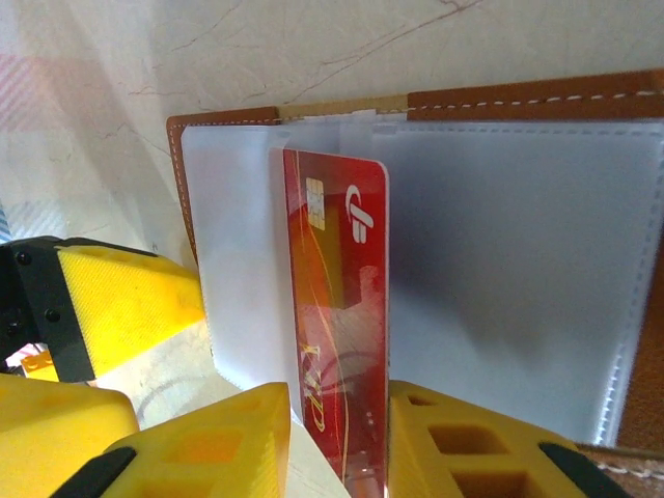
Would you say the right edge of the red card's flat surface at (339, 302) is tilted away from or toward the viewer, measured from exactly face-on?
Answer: Toward the viewer
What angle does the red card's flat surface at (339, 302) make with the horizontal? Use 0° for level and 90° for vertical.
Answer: 18°
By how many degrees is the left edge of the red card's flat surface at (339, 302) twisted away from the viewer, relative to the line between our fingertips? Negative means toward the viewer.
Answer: 59
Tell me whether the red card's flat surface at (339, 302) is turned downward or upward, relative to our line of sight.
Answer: Downward
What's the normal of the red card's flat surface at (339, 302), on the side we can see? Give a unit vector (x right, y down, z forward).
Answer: (-0.86, 0.17, -0.48)
